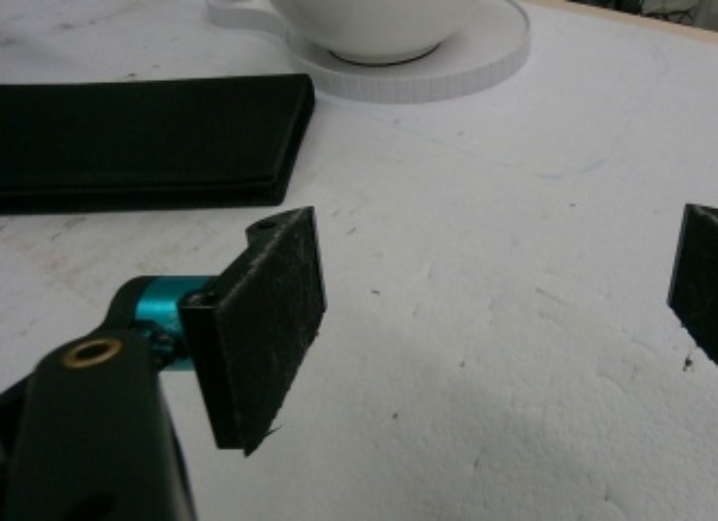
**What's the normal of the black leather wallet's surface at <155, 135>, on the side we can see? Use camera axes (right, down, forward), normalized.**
[-0.18, -0.63, -0.76]

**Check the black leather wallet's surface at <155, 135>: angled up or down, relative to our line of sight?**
up

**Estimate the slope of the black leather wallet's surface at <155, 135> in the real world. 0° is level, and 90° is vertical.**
3°

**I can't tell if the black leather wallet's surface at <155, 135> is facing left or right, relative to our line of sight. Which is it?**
left

